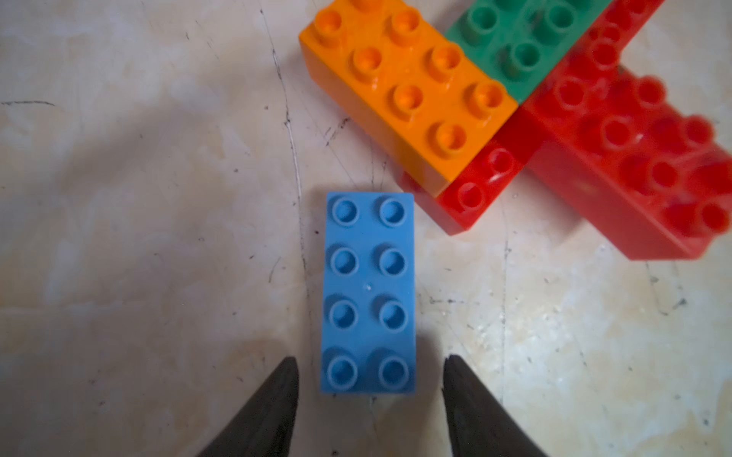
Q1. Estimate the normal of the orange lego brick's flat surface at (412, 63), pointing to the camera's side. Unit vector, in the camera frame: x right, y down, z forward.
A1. (-0.05, -0.09, -0.99)

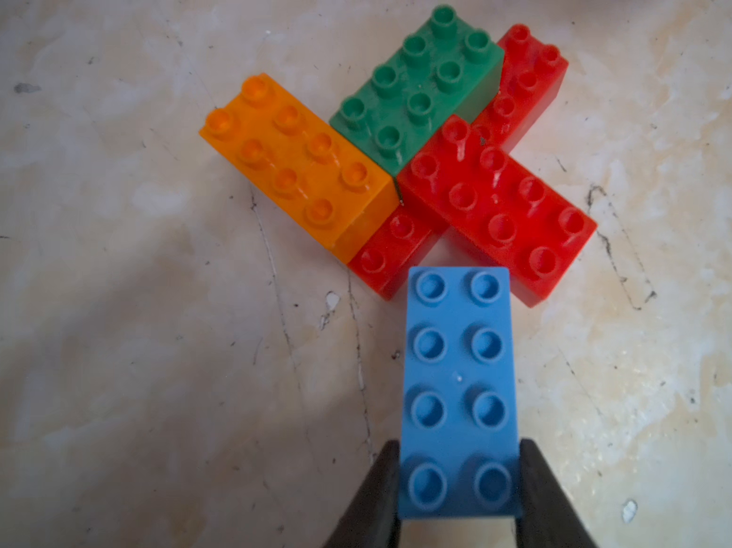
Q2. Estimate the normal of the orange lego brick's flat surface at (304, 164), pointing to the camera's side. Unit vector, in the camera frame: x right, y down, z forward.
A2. (-0.27, -0.21, -0.94)

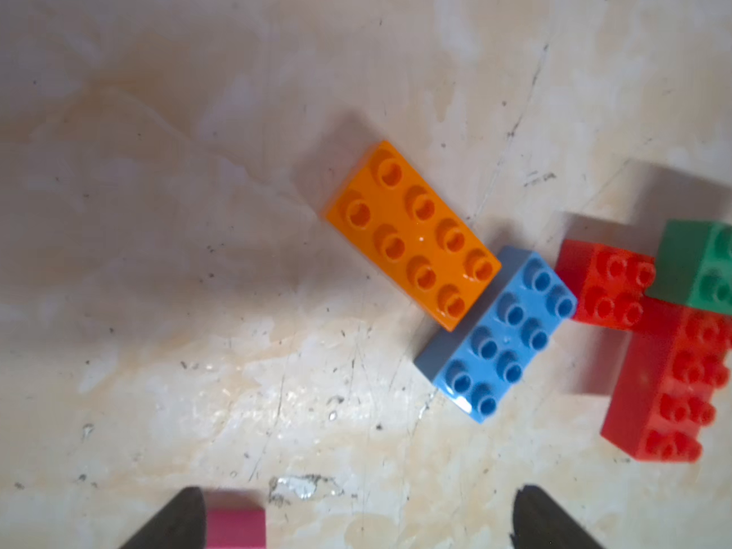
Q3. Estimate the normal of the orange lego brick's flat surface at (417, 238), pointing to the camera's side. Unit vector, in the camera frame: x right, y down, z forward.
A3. (0.29, 0.17, -0.94)

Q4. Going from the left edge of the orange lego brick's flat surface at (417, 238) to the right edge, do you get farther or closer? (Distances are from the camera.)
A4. Farther

